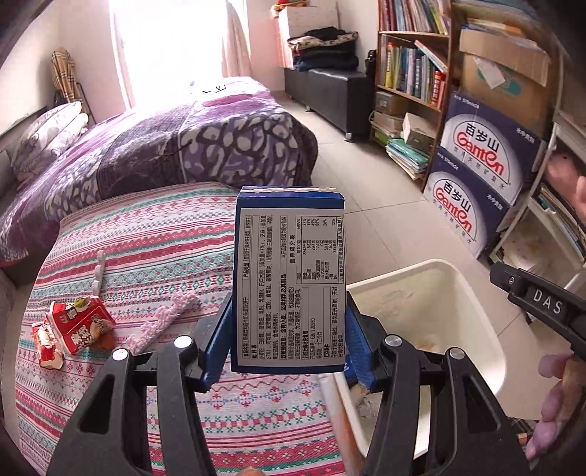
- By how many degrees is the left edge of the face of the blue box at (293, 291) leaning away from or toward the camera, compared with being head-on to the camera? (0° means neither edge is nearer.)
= Toward by 4 degrees
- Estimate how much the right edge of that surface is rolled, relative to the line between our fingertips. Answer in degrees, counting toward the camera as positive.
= -2
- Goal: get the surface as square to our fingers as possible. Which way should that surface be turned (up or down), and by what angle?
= Turn it down by 28 degrees
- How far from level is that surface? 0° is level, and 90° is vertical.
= 29 degrees
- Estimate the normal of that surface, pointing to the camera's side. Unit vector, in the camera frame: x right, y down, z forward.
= (0.07, -0.23, -0.97)
